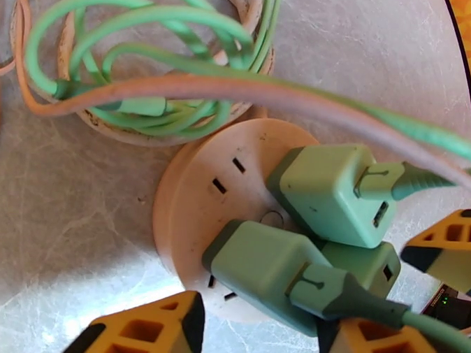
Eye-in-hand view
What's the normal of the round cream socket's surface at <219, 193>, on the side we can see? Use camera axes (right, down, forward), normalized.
[0.42, 0.04, -0.91]
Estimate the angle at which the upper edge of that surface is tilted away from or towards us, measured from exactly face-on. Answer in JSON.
{"direction": "towards", "degrees": 5}
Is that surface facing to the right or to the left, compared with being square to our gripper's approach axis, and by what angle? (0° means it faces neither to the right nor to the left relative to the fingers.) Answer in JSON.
{"direction": "right", "degrees": 31}
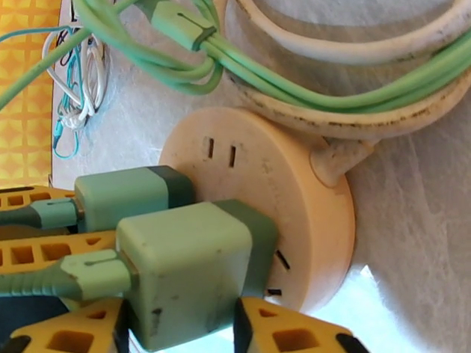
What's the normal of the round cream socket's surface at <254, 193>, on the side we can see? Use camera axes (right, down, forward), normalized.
[-0.73, 0.14, -0.66]
